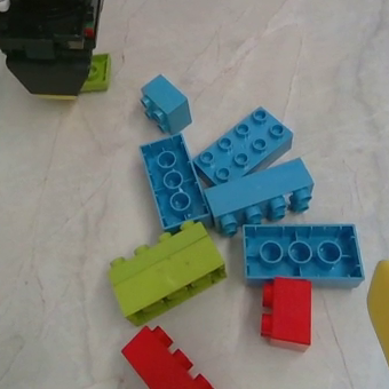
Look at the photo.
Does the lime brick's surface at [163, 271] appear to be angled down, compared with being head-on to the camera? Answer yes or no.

no

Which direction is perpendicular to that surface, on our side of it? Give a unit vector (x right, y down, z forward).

[-0.09, -0.39, -0.92]

